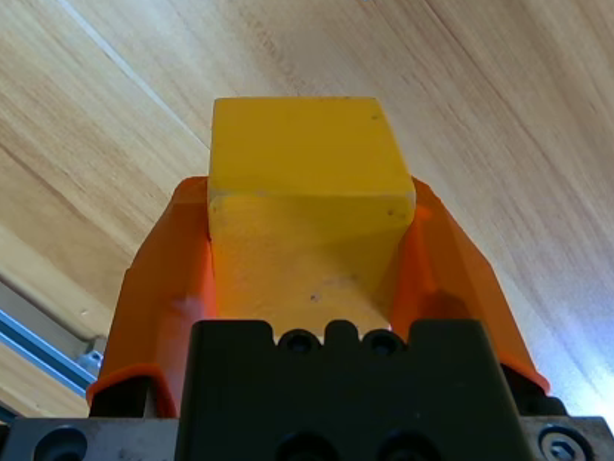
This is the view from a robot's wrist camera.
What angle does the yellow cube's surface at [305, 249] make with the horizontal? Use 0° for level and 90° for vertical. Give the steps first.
Normal (right, down, forward): (0.08, 0.66, -0.74)
Up: (0.06, 0.60, -0.79)
Result: 4°
